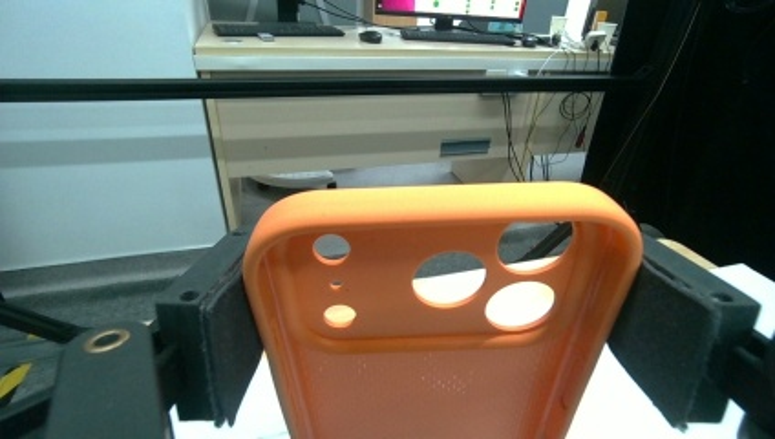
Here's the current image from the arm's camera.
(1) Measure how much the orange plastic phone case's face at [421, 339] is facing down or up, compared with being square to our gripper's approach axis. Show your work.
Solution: Normal (right, down, forward): x=0.02, y=0.47, z=-0.88
Fingers: x=0.01, y=-0.32, z=0.95
Result: 10 degrees down
